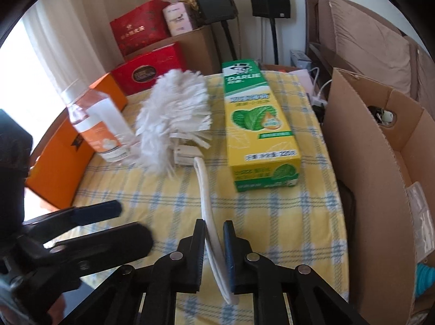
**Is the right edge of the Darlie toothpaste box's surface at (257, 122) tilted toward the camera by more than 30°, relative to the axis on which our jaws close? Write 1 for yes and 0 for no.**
0

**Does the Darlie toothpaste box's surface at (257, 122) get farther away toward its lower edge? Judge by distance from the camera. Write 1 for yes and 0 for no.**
0

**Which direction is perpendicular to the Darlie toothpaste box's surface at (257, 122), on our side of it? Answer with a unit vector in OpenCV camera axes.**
(-0.22, -0.60, -0.77)

